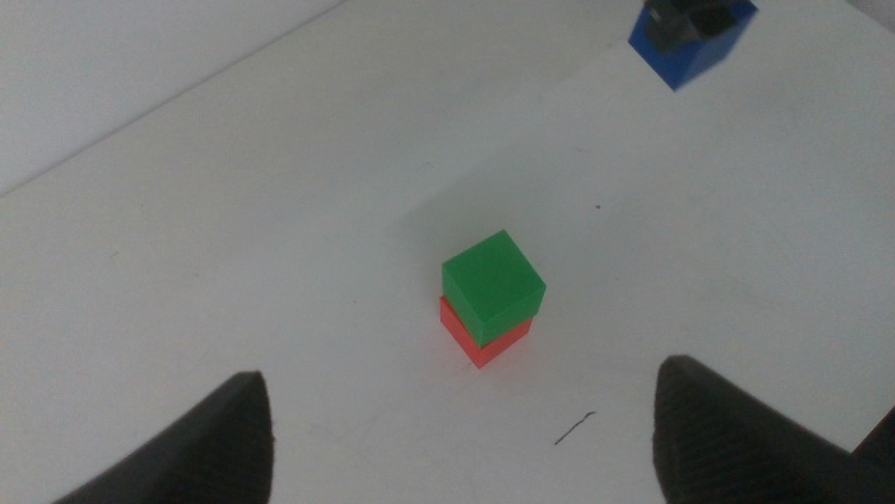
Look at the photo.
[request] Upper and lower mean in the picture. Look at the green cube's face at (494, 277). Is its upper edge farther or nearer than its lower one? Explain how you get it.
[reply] Normal (right, down, forward): x=0.01, y=-0.40, z=-0.92
Result: farther
